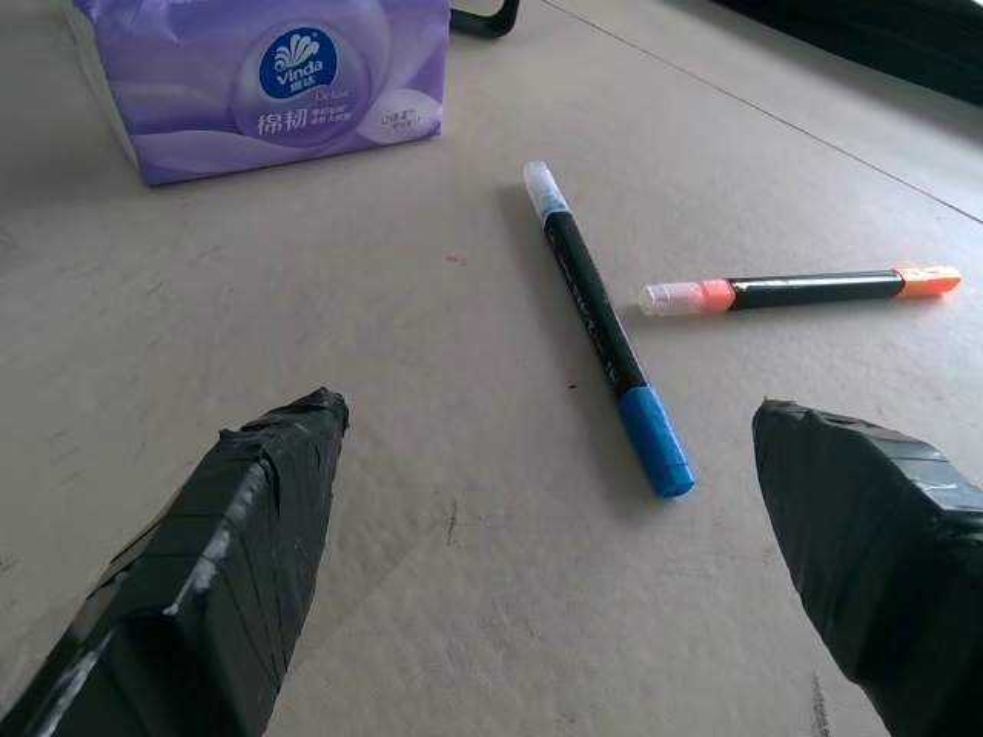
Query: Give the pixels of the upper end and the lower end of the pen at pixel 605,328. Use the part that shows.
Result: 531,163 and 678,495
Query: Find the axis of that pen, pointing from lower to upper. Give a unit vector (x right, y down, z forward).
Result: x=-0.24, y=-0.80, z=0.55
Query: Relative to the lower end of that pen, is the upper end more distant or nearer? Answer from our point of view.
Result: More distant.
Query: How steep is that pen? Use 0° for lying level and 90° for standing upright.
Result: 2 deg.
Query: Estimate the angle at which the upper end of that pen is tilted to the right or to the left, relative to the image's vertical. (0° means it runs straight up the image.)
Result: To the left by 24 deg.
